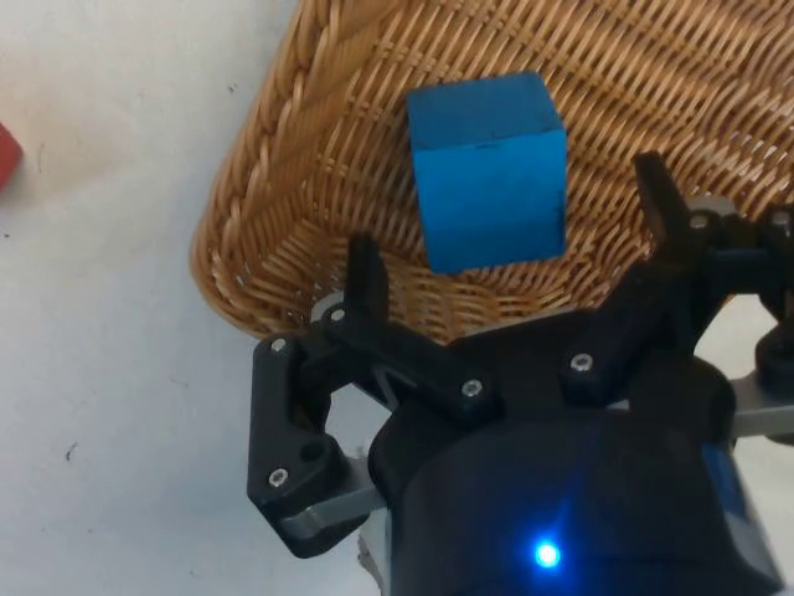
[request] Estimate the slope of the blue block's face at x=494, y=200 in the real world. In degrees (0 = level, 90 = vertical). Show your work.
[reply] Normal (right, down, forward): x=0.06, y=0.59, z=-0.81
Up: x=0.03, y=0.60, z=-0.80
Result: 2 degrees
